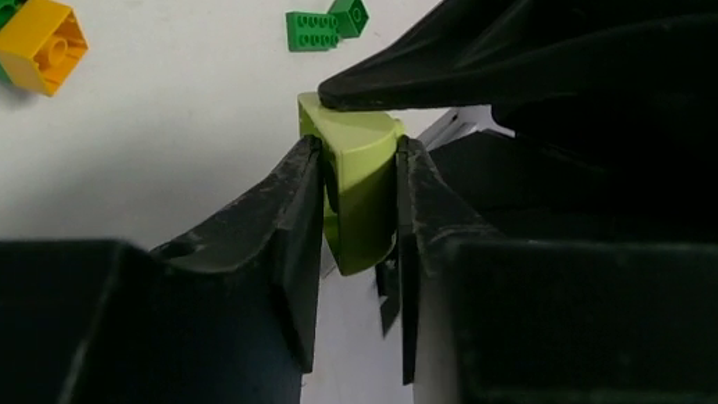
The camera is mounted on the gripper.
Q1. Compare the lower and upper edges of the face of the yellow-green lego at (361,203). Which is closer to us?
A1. upper

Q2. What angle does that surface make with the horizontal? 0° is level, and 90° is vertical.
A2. 39 degrees

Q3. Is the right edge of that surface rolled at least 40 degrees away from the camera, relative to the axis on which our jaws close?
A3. no

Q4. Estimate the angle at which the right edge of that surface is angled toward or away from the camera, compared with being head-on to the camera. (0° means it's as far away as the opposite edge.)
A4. 28 degrees away

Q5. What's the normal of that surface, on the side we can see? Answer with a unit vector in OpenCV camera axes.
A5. [0.42, 0.41, -0.81]

